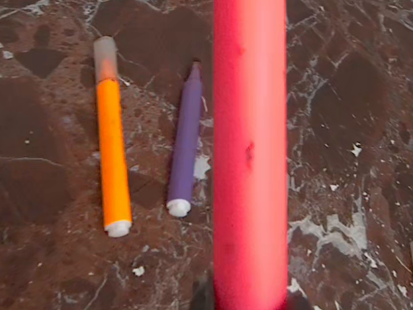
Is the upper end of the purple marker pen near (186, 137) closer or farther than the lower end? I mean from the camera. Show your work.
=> Ends: upper (195, 61); lower (177, 217)
Axis, lower to upper (right, down, forward): x=0.07, y=-0.86, z=0.50
Result: Farther
